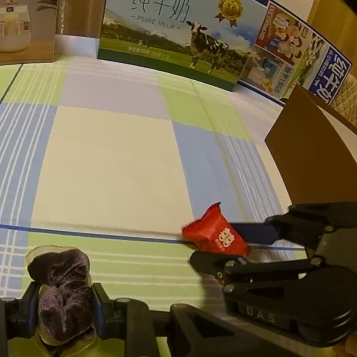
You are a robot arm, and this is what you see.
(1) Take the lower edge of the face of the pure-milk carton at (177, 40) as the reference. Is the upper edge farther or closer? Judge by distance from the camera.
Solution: Closer
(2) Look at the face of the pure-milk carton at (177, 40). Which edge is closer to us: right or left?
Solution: Left
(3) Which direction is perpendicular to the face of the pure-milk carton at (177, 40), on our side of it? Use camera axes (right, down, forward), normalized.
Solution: [0.19, 0.75, -0.64]
